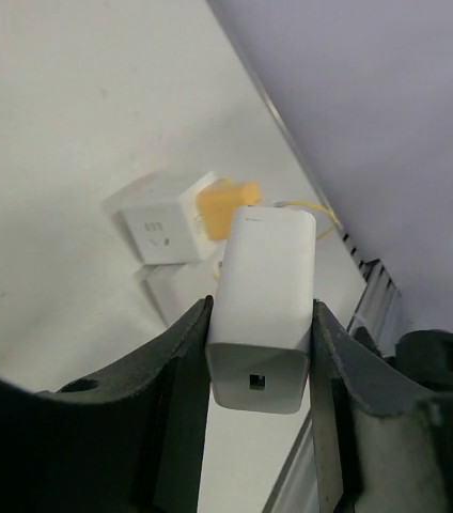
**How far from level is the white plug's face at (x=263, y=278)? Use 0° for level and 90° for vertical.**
48°.

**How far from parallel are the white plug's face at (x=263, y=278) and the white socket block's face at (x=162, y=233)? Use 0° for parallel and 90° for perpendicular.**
72°.

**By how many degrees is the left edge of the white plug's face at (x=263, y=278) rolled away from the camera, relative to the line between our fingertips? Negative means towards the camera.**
-3

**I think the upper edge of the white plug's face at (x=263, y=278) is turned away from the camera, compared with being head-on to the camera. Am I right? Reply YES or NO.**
YES

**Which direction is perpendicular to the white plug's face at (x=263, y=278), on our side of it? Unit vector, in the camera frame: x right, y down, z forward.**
[-0.04, -0.60, -0.80]

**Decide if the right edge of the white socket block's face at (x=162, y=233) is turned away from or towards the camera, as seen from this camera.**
Towards the camera.

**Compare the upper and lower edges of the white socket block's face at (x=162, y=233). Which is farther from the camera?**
The lower edge.

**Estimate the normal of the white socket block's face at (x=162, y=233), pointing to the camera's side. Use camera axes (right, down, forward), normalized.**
[-0.44, 0.50, -0.74]

